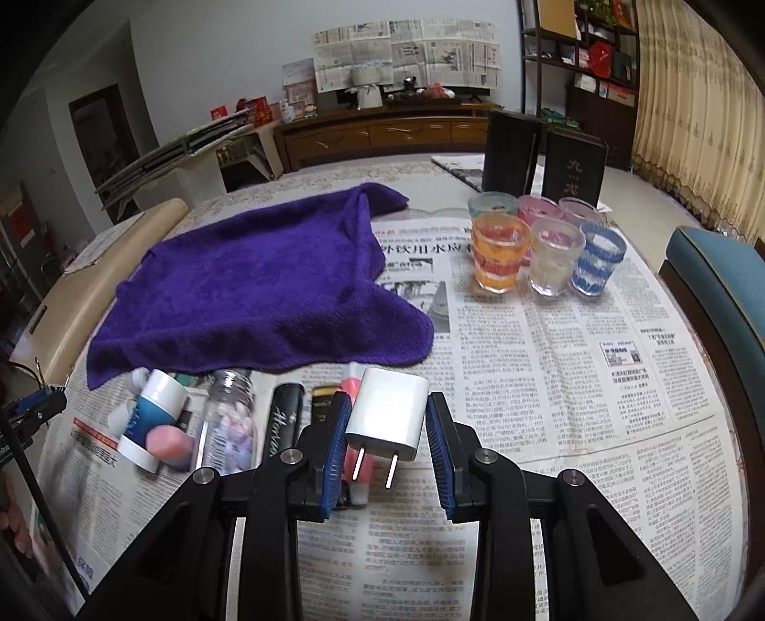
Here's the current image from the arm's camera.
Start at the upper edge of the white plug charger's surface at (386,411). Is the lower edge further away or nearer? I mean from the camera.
Nearer
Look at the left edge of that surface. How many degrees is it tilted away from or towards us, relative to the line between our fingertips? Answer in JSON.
{"direction": "away", "degrees": 1}
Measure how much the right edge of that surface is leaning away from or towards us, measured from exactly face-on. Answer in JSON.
{"direction": "towards", "degrees": 1}
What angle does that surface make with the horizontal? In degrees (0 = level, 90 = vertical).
8 deg
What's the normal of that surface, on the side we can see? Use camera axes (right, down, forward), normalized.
[-0.03, -0.63, -0.78]
